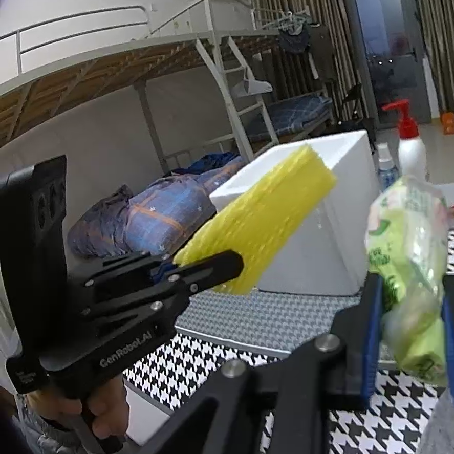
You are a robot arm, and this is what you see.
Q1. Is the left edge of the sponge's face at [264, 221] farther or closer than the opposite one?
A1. closer

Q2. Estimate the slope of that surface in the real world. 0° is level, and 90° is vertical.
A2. 78°

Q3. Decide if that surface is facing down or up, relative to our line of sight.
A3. down

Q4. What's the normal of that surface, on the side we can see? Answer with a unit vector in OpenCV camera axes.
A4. (0.10, 0.55, -0.83)

